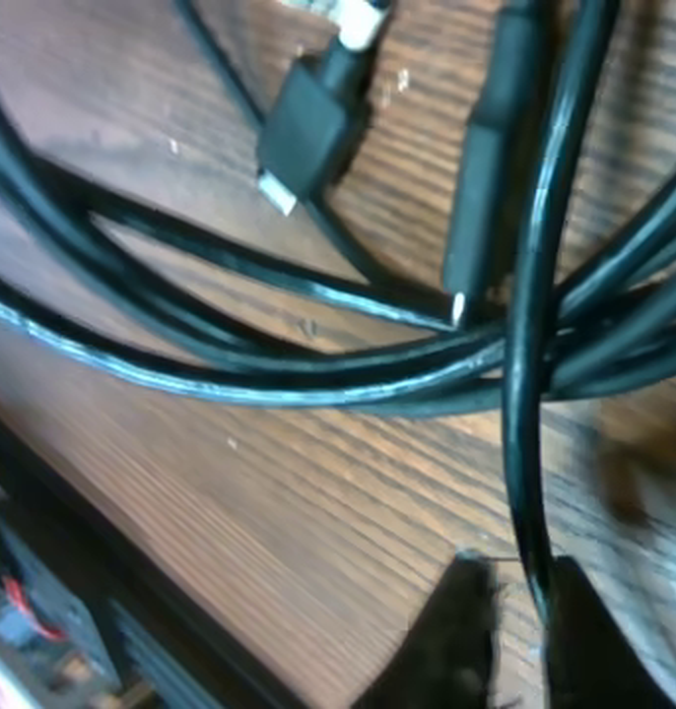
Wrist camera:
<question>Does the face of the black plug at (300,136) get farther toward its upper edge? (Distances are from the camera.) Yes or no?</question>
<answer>no</answer>
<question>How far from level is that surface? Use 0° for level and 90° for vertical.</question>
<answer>7°</answer>
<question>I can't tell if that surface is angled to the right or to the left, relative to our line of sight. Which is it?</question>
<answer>left</answer>
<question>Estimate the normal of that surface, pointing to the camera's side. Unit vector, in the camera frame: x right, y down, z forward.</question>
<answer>x=-0.67, y=0.39, z=-0.63</answer>
